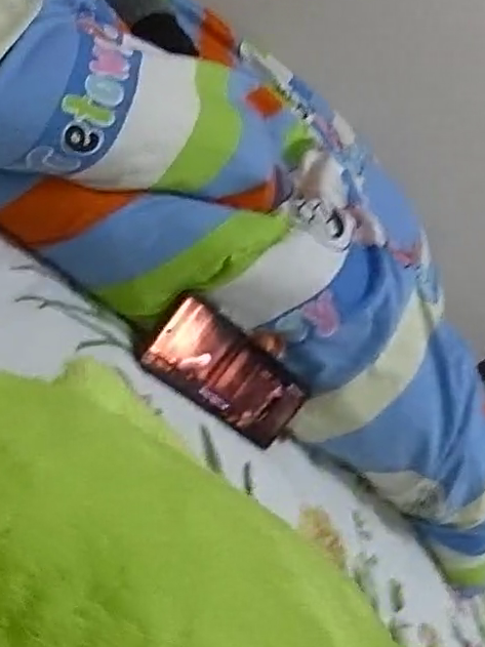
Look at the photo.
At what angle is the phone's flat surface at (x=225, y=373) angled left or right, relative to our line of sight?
Right by 30 degrees

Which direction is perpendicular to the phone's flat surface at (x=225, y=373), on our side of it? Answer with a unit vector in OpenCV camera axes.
x=0.50, y=0.20, z=-0.84

